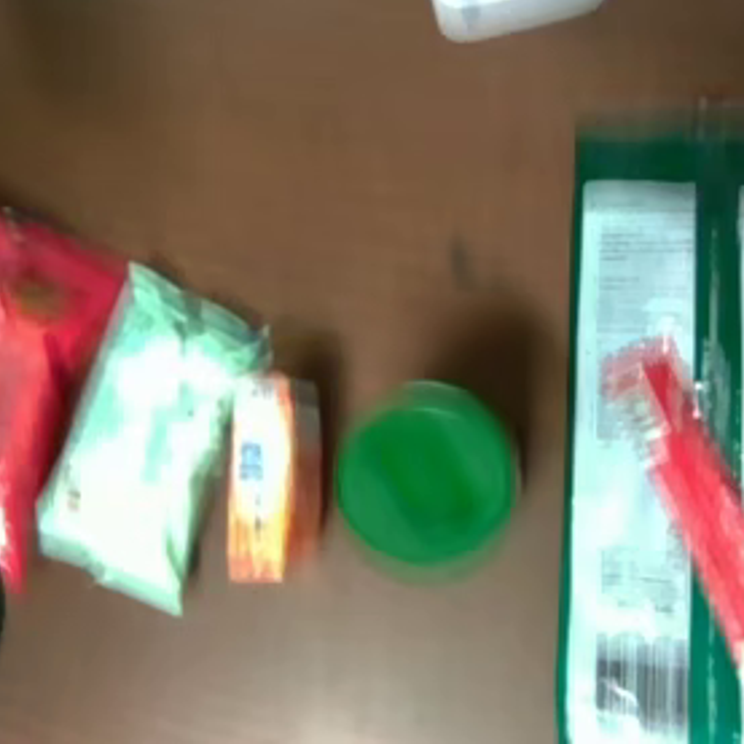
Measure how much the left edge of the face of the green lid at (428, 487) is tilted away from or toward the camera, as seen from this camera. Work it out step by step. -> Normal (right, down, forward): [-0.08, -0.07, -0.99]
Result: Away by 1°.
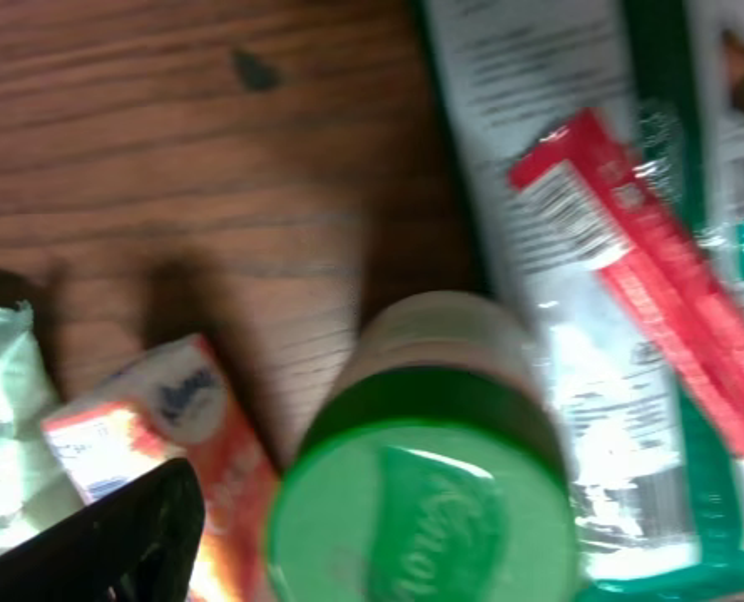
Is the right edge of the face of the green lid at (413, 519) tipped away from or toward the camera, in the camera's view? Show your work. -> Normal (right, down, forward): [-0.21, 0.23, -0.95]
Result: Toward.
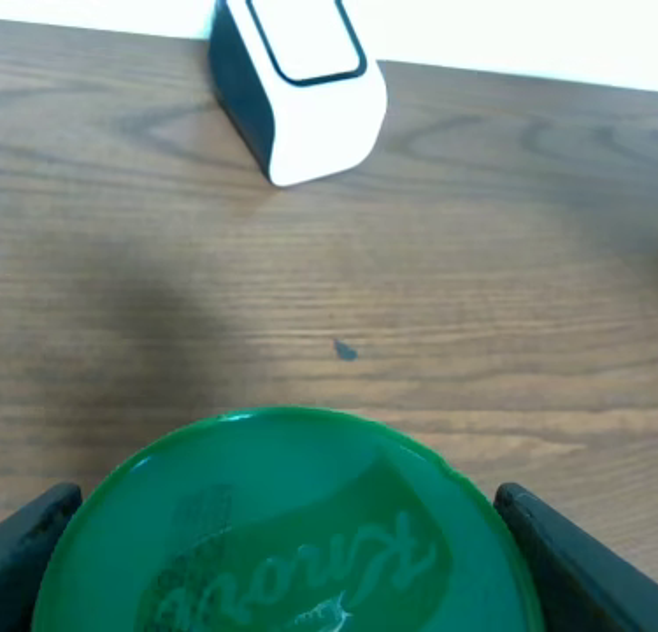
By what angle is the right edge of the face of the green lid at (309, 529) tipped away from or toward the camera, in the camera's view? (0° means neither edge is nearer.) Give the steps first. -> Normal (right, down, forward): [0.05, -0.65, -0.75]
Result: Away by 2°.
